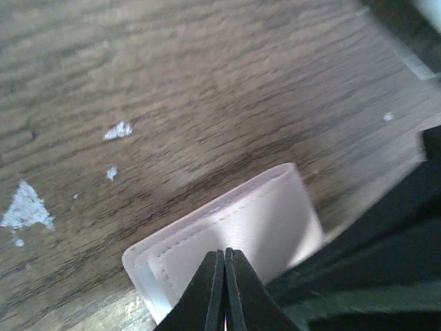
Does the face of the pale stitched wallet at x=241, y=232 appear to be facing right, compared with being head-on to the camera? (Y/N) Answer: Y
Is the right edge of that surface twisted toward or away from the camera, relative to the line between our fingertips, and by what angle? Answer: 19 degrees away from the camera
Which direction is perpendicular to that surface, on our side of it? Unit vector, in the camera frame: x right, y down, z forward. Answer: x=0.31, y=-0.14, z=-0.94
